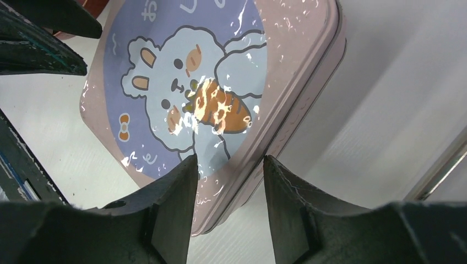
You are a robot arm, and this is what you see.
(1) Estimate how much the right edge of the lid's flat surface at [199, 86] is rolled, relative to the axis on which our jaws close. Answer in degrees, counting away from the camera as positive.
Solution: -31
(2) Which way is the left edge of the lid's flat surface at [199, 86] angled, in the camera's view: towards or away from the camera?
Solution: away
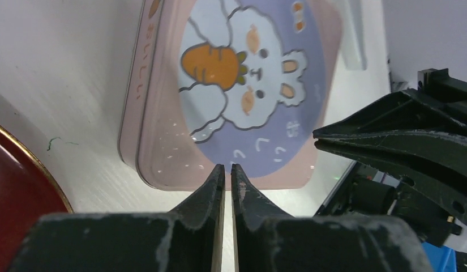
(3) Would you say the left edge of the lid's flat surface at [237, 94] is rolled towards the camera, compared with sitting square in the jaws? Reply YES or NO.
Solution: YES
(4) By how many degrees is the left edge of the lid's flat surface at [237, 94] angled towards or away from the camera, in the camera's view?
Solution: towards by 38°
